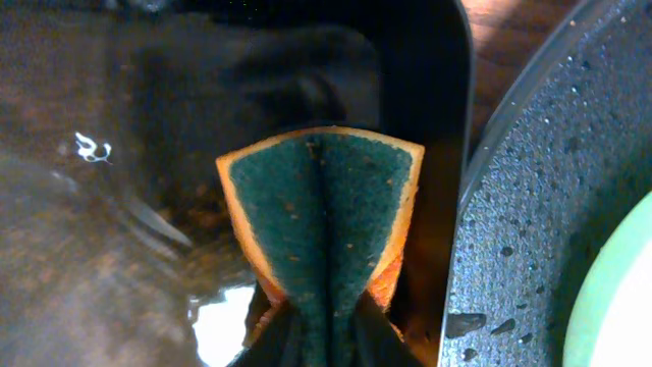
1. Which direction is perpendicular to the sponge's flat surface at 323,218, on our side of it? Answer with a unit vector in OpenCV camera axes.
x=-0.03, y=-0.08, z=-1.00
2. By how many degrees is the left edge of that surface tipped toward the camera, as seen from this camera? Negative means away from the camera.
-2
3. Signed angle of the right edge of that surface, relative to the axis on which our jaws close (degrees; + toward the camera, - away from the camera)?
1
